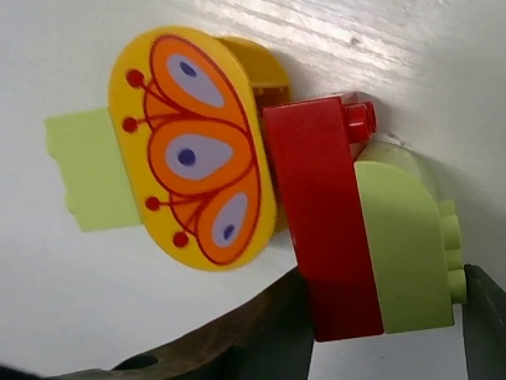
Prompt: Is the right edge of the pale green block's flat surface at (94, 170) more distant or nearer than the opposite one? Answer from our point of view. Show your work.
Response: Normal (right, down, forward): x=-0.37, y=0.21, z=-0.91
Result: nearer

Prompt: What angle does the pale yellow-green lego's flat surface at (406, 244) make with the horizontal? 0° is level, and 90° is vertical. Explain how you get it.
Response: Normal (right, down, forward): x=-0.34, y=0.20, z=-0.92
Up: x=-0.38, y=0.22, z=-0.90
Result: 3°

